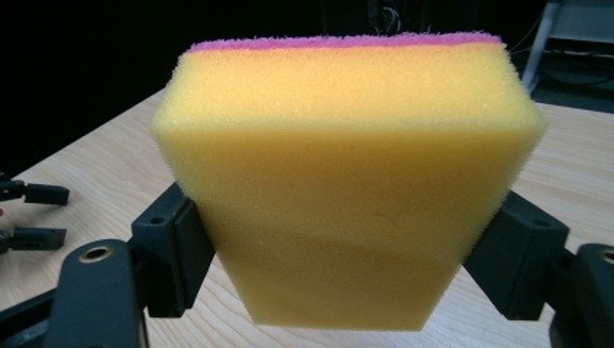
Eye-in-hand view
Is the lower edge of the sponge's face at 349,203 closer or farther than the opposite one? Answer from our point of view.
farther

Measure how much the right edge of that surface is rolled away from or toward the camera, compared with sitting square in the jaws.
toward the camera by 5 degrees

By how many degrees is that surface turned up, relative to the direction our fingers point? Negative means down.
-30

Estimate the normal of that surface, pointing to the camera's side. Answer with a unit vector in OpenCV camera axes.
x=-0.08, y=0.74, z=-0.66

